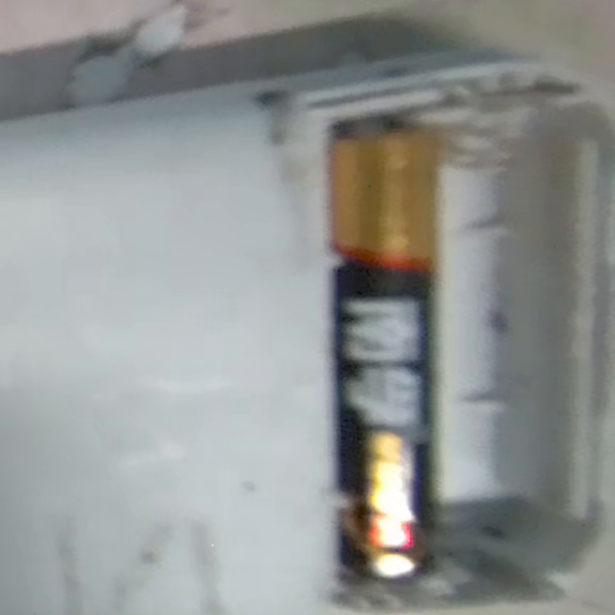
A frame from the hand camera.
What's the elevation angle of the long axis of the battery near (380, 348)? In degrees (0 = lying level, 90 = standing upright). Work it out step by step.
Ends: upper (374, 123); lower (385, 583)
Axis, lower to upper (right, down, forward): x=-0.01, y=-0.96, z=-0.28
Up: x=0.57, y=0.23, z=-0.79
Result: 0 degrees.

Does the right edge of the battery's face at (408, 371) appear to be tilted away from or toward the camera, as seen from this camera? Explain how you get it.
Normal (right, down, forward): x=0.64, y=0.20, z=-0.74
Result: Away.

